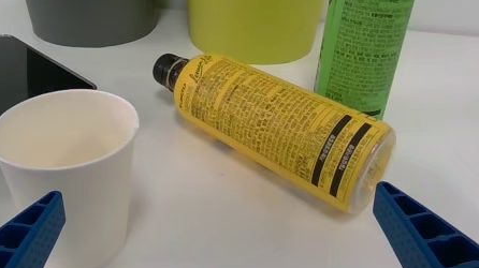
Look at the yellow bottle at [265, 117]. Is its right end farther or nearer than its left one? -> nearer
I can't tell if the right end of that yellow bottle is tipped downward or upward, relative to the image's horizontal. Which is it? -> down
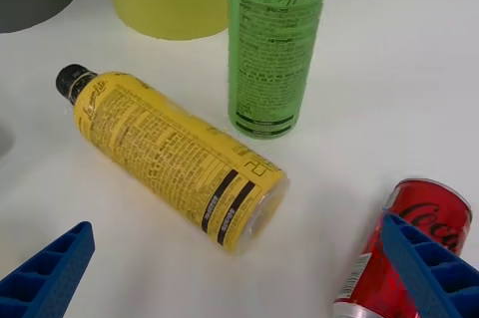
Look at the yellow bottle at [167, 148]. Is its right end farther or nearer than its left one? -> nearer
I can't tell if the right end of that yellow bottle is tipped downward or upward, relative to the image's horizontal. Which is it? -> down
